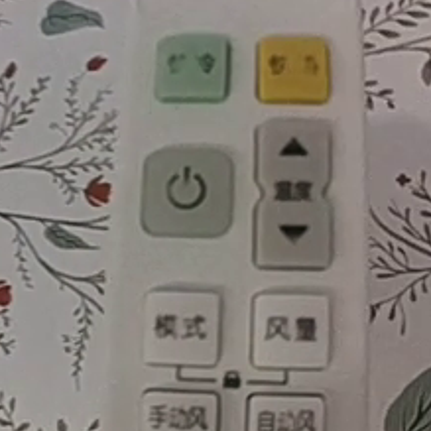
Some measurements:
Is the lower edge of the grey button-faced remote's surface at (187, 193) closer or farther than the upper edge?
closer
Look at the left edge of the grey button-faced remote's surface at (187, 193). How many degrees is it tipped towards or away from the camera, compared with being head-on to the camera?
5° away
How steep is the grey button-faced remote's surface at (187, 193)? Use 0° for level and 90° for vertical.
16°
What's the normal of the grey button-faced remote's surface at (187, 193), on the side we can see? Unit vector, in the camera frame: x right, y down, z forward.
[-0.04, -0.23, -0.97]
